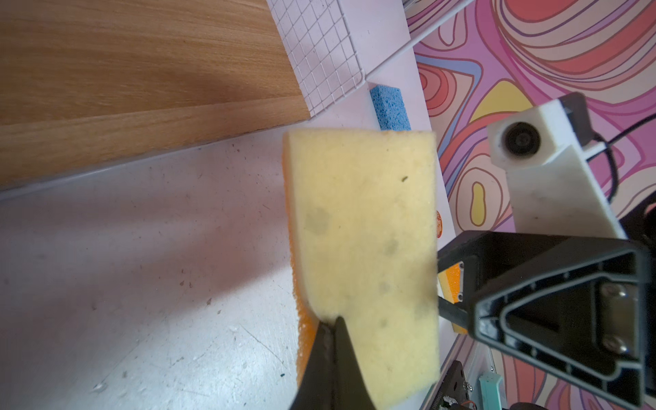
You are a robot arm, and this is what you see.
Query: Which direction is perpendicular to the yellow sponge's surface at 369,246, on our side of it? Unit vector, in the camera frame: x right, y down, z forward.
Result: [0.39, 0.07, -0.92]
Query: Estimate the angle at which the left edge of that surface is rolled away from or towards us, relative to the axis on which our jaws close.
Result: Towards by 23°
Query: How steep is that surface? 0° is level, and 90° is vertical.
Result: 26°
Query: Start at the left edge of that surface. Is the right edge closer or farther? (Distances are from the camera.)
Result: Farther
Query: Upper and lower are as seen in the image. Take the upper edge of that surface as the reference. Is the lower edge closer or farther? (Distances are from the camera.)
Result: Farther
